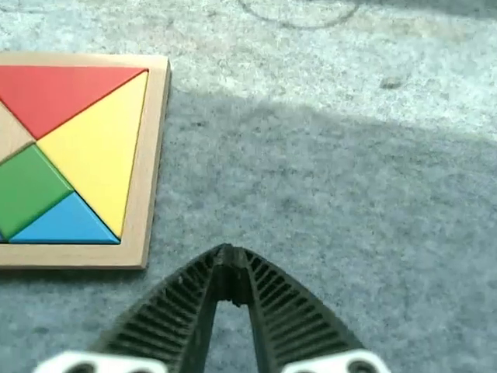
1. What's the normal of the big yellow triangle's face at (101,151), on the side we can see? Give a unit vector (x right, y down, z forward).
x=0.06, y=-0.43, z=-0.90
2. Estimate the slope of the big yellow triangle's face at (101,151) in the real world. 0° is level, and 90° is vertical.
2 deg
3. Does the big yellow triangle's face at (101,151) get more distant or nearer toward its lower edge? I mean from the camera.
Nearer
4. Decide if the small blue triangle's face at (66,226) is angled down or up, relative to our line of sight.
Up
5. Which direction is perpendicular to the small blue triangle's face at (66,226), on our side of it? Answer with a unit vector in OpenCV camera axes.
x=0.02, y=-0.39, z=-0.92
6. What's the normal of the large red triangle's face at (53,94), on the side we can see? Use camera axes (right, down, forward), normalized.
x=0.03, y=-0.43, z=-0.90
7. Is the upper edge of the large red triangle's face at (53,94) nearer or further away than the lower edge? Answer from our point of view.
Further away
